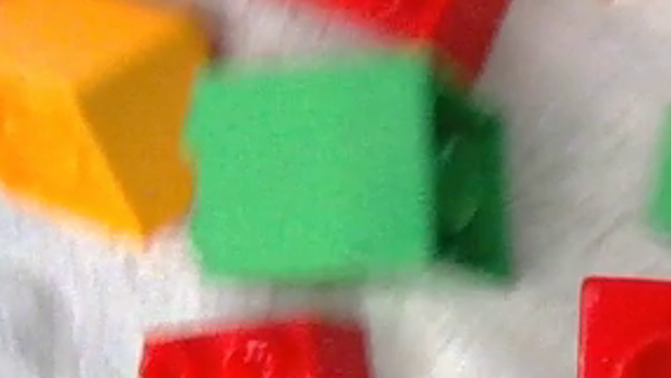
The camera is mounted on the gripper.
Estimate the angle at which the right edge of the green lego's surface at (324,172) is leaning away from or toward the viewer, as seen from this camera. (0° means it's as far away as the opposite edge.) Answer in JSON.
{"direction": "toward", "degrees": 33}
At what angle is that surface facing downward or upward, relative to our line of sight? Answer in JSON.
{"direction": "up", "degrees": 14}
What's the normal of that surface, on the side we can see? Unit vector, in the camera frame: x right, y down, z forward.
[-0.52, -0.20, -0.83]
